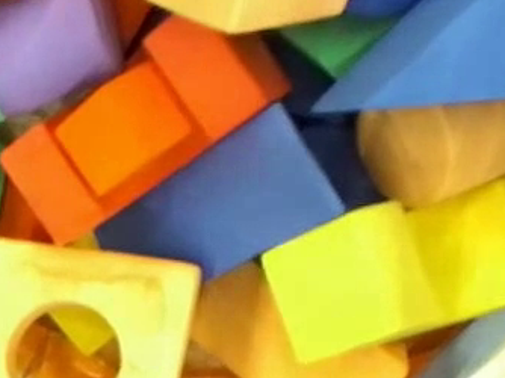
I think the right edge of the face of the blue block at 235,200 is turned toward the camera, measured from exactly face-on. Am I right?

yes

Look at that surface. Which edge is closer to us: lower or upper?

upper

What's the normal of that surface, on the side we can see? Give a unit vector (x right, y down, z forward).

x=-0.58, y=0.39, z=-0.72

